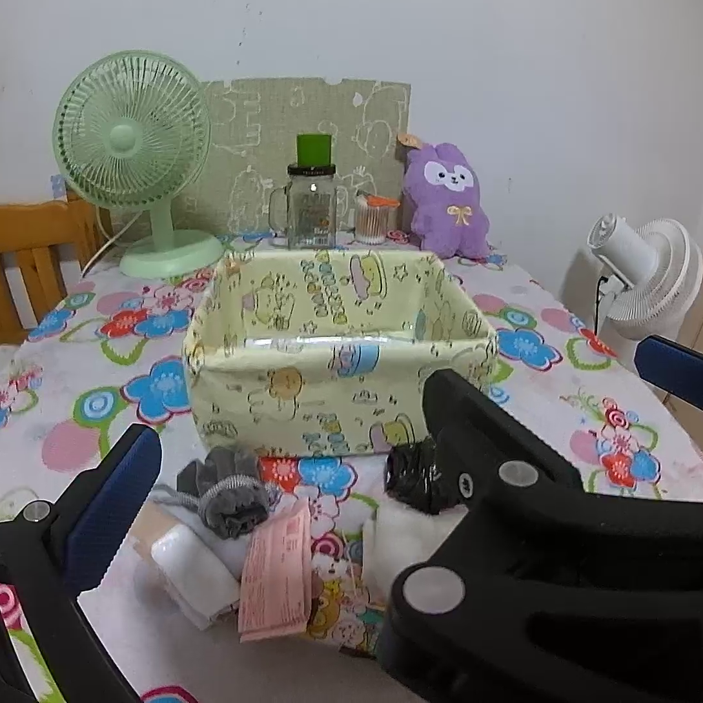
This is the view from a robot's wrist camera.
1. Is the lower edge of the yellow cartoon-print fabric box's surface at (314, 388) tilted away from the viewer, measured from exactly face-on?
yes
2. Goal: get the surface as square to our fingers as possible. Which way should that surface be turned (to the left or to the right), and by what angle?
turn it left by 6 deg
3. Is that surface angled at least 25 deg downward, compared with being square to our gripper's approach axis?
no
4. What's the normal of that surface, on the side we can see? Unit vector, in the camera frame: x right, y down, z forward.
[0.16, 0.58, -0.80]
